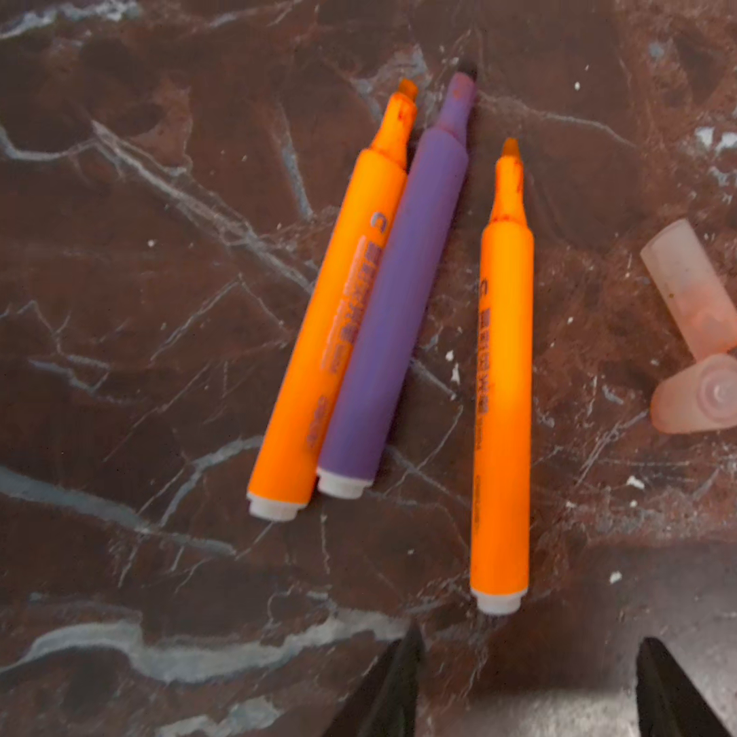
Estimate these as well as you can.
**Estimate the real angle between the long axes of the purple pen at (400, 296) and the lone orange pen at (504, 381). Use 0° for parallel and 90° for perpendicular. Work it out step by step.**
Ends: upper (470, 75); lower (338, 497)
Axis, lower to upper (right, down, forward): [0.31, -0.95, 0.06]
Other ends: upper (512, 138); lower (497, 613)
Other axis, lower to upper: [0.07, -0.99, 0.15]
Result: 15°.

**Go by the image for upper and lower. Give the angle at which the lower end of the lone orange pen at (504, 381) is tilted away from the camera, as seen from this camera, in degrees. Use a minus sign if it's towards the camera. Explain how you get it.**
Ends: lower (497, 613); upper (512, 138)
Axis, upper to lower (right, down, forward): [-0.07, 0.99, -0.15]
Result: -10

